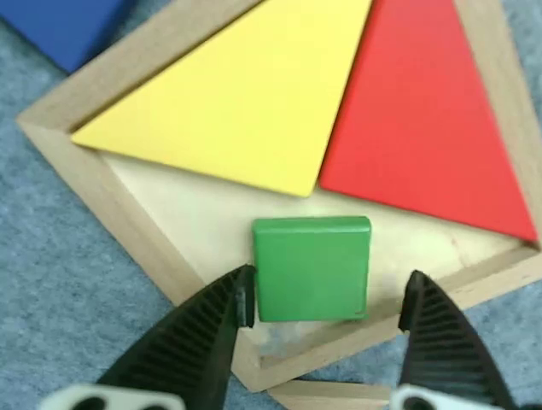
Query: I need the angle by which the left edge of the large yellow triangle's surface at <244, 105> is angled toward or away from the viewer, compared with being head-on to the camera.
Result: 7 degrees away
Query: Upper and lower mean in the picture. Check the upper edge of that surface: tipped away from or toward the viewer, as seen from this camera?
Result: toward
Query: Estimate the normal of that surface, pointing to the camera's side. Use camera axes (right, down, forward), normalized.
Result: x=-0.05, y=0.41, z=-0.91
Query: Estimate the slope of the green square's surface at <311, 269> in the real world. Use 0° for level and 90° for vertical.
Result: 1 degree
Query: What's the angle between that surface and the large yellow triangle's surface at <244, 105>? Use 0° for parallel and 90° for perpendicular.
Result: 1 degree
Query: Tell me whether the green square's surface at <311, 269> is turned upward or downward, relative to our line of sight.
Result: down
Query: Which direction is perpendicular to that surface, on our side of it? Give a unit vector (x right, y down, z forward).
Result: x=-0.05, y=0.43, z=-0.90
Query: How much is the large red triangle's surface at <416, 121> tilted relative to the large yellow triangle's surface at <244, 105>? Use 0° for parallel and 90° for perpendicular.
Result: 1 degree
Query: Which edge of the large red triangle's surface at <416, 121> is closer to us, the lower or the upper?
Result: upper
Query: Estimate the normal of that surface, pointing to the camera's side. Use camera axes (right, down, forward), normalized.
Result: x=-0.04, y=0.41, z=-0.91
